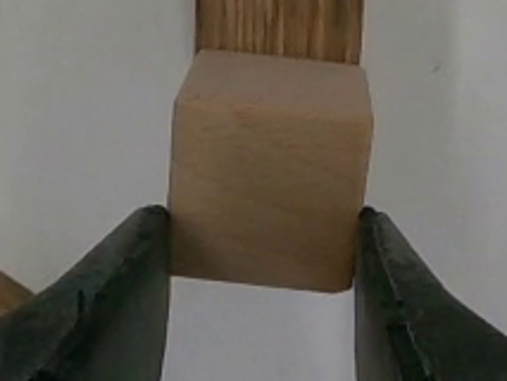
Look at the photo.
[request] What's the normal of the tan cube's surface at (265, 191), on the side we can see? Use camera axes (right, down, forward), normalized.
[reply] [-0.12, 0.39, -0.91]
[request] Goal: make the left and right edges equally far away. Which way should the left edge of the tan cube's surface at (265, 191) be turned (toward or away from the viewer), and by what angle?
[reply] turn it 7° toward the viewer
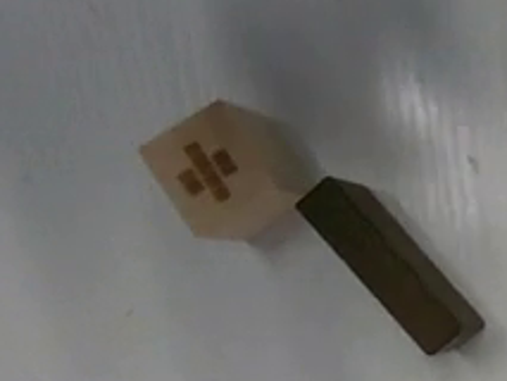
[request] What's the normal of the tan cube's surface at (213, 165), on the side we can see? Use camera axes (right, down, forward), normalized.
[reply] [-0.44, -0.07, -0.90]
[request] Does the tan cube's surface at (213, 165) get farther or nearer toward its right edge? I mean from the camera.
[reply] nearer
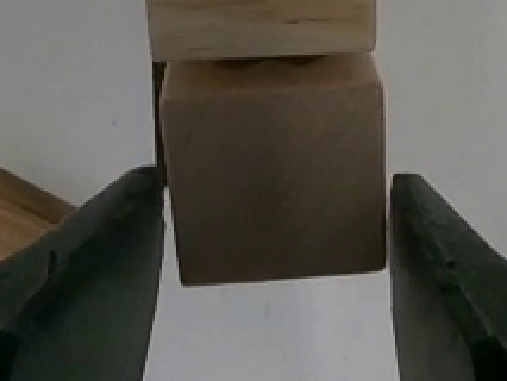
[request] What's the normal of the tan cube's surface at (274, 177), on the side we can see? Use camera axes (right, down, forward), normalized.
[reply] [-0.01, 0.50, -0.87]
